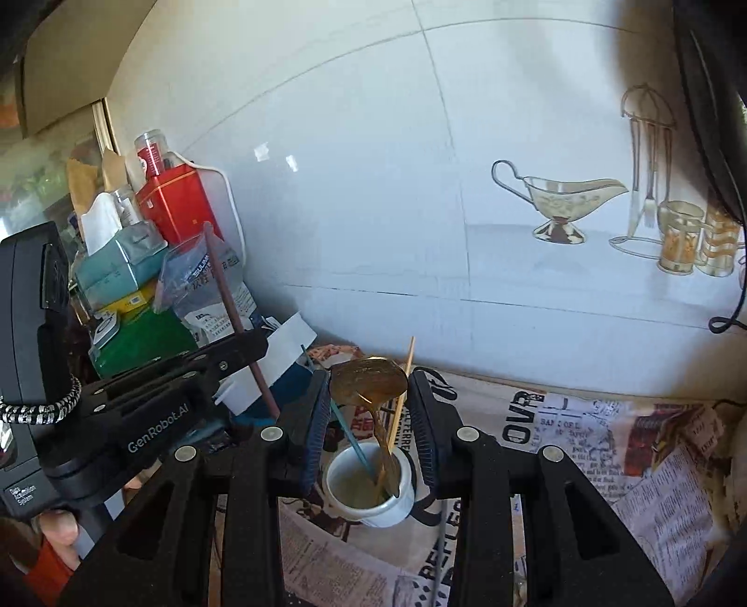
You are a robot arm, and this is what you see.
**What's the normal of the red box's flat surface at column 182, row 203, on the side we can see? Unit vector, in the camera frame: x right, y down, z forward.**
(0.84, 0.08, -0.53)

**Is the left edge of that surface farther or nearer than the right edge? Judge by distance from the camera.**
nearer

